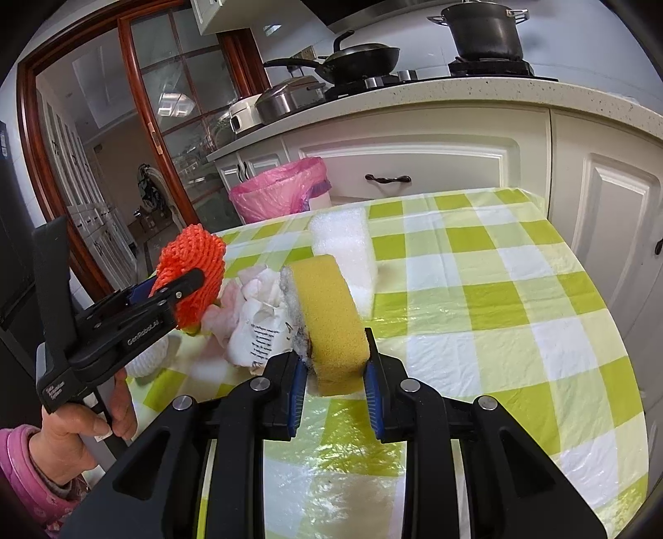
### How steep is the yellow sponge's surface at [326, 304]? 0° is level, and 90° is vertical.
20 degrees

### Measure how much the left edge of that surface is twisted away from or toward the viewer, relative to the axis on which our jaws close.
0 degrees

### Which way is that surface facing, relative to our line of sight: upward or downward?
upward

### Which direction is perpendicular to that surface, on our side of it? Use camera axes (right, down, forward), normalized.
x=0.00, y=-0.68, z=-0.73

